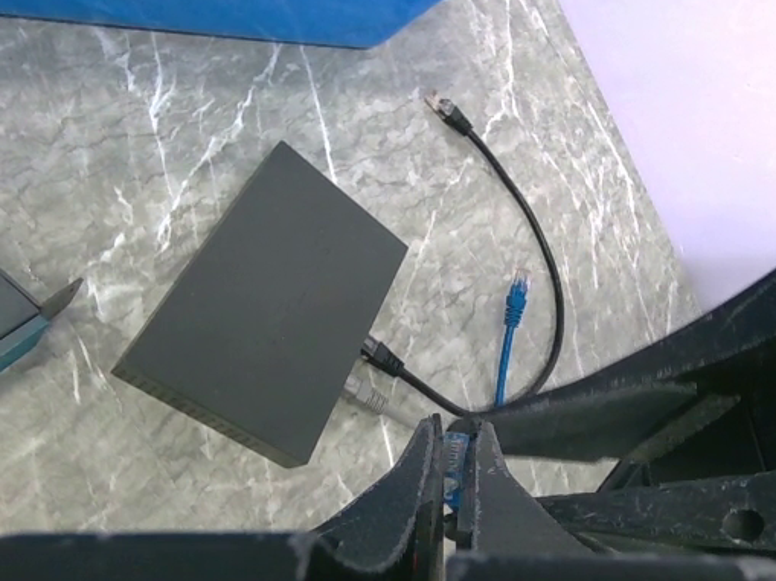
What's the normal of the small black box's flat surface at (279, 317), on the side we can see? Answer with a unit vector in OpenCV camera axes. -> (0.56, -0.31, -0.77)
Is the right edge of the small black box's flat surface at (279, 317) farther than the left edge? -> yes
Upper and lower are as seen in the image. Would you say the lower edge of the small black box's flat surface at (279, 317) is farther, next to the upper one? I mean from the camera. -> no
